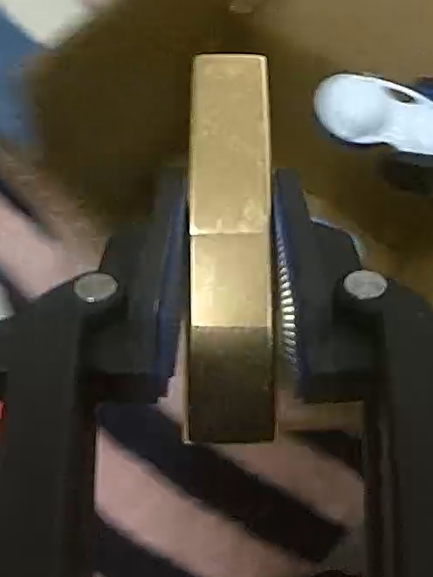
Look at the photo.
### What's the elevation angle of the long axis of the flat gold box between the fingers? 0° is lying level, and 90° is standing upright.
10°

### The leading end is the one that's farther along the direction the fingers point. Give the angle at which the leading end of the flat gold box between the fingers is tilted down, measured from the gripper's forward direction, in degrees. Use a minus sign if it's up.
-42

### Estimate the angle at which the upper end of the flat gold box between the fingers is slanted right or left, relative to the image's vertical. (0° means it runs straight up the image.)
left by 1°

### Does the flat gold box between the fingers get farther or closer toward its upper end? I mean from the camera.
farther

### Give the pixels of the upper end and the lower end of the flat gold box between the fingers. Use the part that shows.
(227, 54) and (234, 443)

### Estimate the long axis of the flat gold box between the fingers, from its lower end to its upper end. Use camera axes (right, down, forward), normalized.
[-0.01, -0.99, 0.11]

